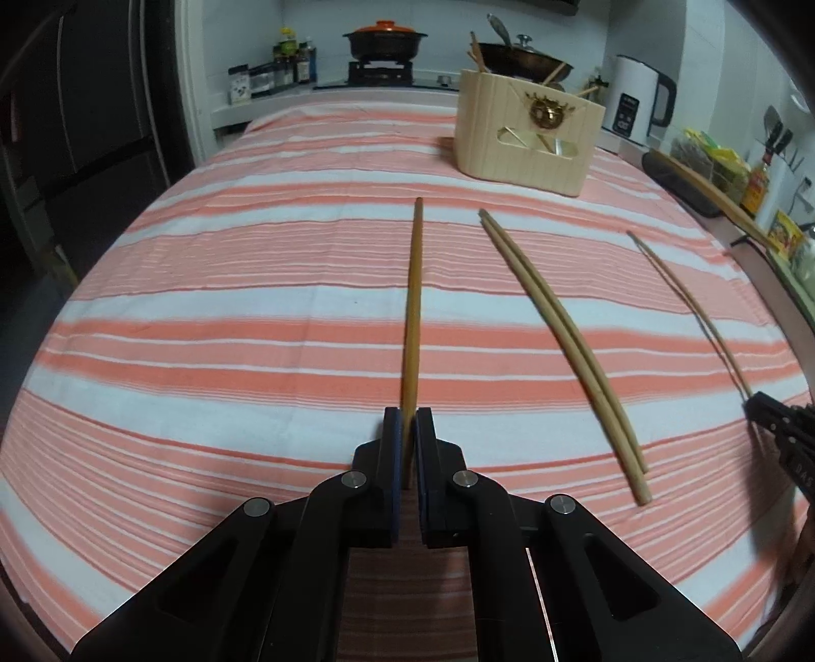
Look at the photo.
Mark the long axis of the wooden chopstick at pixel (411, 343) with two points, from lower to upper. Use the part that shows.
(403, 489) and (418, 197)
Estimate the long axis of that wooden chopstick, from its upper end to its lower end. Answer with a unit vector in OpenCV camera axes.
(-0.05, 0.75, -0.66)
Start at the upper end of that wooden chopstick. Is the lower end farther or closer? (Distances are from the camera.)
closer
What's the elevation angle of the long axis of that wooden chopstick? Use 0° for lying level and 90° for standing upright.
1°
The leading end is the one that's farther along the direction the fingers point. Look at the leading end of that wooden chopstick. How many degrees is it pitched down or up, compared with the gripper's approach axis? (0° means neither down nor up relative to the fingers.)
34° up
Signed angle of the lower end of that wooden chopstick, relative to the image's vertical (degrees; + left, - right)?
3
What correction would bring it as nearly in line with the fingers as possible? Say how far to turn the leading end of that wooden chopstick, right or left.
turn it 4° left
